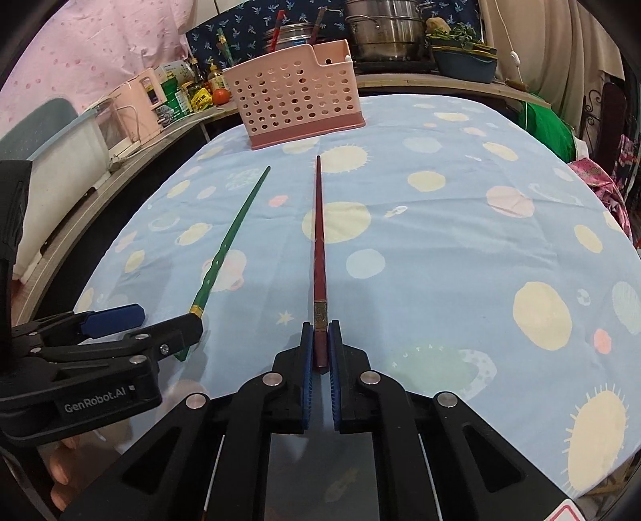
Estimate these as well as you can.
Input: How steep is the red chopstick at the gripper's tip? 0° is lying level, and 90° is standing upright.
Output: 2 degrees
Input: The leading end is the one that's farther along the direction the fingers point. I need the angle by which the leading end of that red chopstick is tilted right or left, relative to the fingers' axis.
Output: left by 1 degree
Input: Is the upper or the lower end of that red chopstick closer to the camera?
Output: the lower end
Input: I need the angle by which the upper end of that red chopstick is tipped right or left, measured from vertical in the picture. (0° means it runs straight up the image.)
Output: left by 1 degree
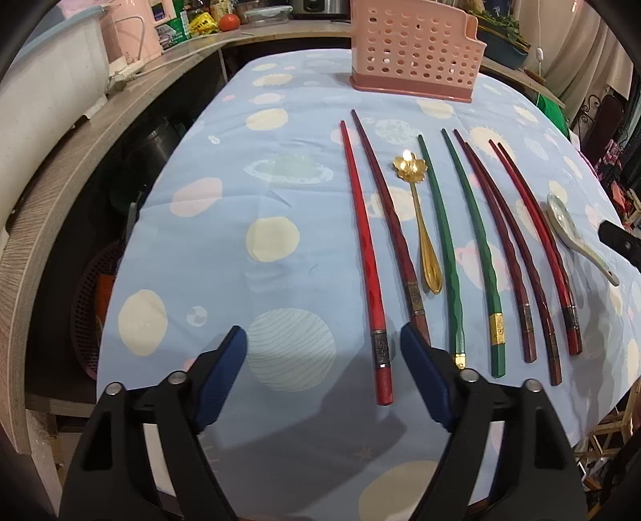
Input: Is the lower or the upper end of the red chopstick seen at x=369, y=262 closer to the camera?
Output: the lower end
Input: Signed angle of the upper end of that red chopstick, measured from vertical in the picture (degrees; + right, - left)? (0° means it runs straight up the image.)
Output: -9
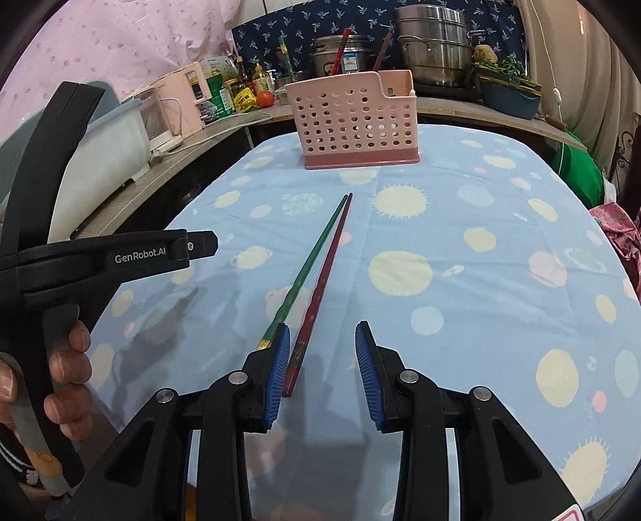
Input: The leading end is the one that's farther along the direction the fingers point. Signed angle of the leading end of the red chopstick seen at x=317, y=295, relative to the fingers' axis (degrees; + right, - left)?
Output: 17
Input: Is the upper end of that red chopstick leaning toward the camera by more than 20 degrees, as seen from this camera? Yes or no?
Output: no
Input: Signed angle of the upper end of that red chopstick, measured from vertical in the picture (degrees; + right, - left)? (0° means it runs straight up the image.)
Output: 18
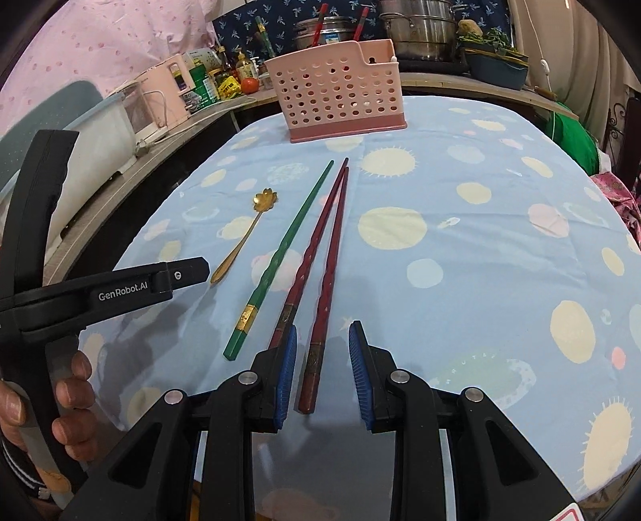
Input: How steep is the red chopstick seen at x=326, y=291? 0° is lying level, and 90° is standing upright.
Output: 1 degree
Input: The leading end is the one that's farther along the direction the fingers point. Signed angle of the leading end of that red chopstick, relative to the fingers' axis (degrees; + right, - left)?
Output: 11
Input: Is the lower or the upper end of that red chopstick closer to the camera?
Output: the lower end
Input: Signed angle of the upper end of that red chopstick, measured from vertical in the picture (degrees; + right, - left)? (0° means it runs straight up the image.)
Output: 10
